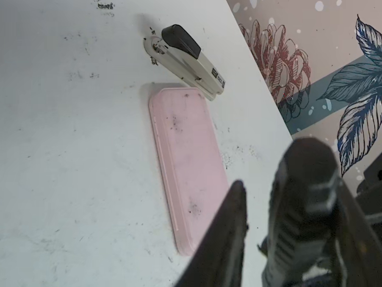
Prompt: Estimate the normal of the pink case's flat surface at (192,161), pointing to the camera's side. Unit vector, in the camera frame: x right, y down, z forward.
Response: [0.62, -0.31, -0.72]

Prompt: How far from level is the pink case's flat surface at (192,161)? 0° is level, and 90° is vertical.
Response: 0°

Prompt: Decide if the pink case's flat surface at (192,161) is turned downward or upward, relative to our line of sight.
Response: up

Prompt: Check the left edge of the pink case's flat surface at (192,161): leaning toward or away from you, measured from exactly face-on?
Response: toward

